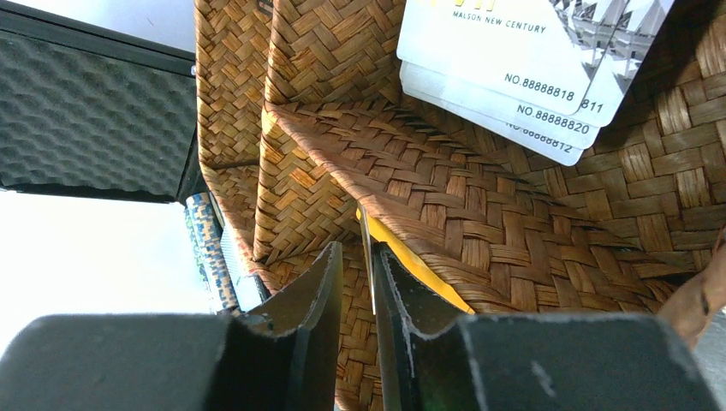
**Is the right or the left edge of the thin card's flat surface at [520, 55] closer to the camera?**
The right edge

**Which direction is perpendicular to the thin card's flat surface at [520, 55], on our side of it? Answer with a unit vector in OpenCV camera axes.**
(-0.80, 0.21, -0.57)

